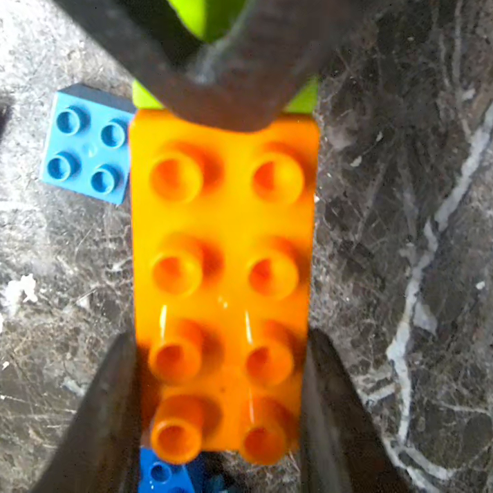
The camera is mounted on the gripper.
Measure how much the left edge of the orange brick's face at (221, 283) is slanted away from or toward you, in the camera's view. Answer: 1 degree toward.
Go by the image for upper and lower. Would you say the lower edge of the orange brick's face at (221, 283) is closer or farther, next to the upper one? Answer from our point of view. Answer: Farther.
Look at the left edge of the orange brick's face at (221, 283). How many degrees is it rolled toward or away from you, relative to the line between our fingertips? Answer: 0 degrees.
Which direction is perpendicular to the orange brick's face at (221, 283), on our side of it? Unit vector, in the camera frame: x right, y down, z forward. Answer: [0.07, 0.42, -0.91]
